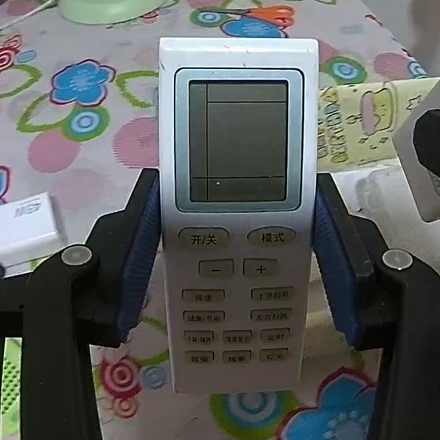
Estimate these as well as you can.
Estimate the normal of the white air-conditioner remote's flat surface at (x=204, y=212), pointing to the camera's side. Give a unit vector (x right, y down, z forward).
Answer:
[0.04, 0.36, -0.93]
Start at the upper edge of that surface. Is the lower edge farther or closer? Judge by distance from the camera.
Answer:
Farther
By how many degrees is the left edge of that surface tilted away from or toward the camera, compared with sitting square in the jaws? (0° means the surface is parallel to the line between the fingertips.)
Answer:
3 degrees toward
